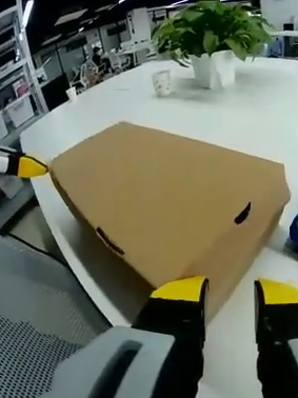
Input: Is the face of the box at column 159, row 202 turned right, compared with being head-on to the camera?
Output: no
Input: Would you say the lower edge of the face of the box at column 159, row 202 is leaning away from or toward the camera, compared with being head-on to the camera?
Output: toward
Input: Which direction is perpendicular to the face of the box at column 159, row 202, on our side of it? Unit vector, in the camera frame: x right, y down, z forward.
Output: [-0.33, -0.71, -0.63]
